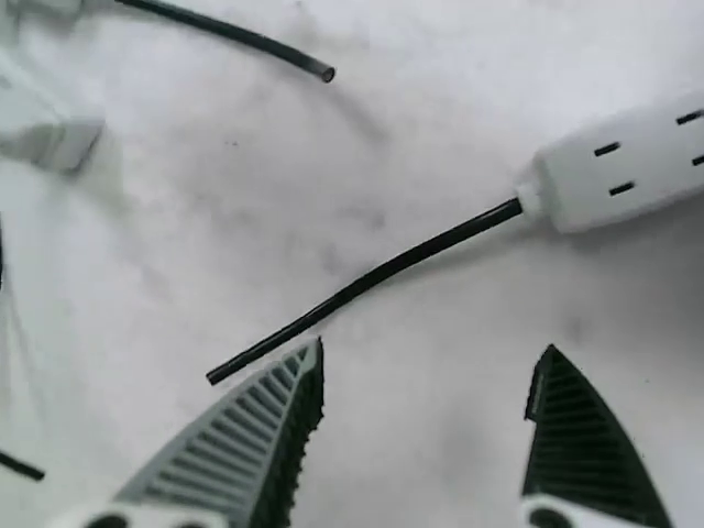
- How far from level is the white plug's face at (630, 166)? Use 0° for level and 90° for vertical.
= 1 degree.
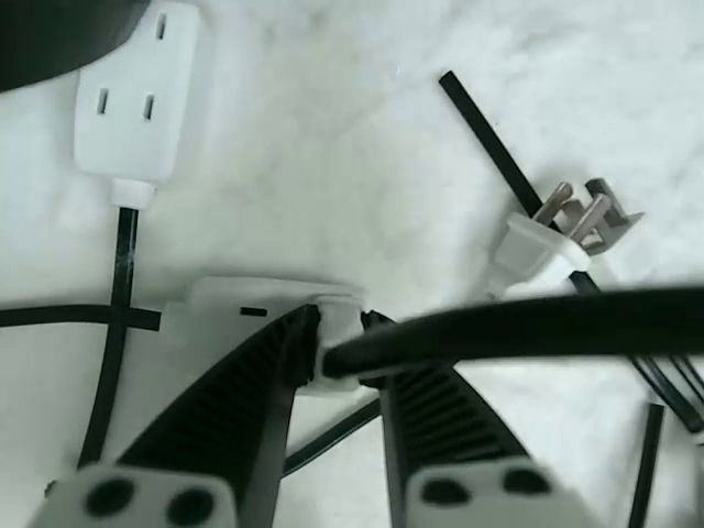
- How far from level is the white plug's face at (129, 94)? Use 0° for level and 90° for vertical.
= 3 degrees.
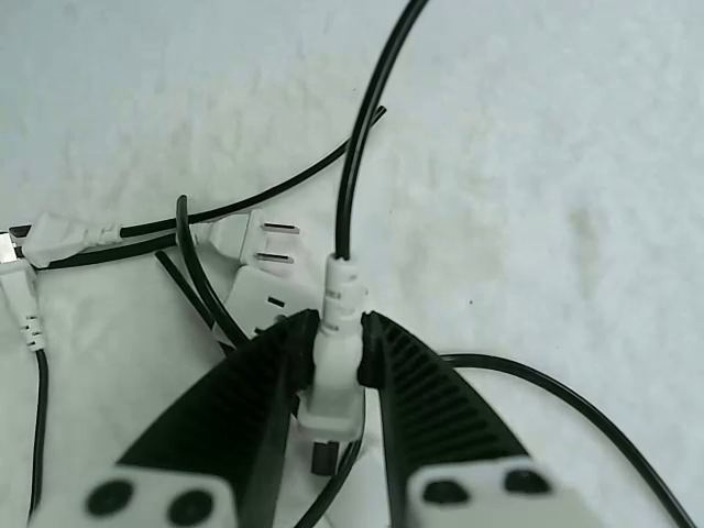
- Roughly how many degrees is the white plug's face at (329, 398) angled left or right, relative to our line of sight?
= 5 degrees right.
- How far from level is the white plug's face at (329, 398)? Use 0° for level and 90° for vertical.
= 38 degrees.
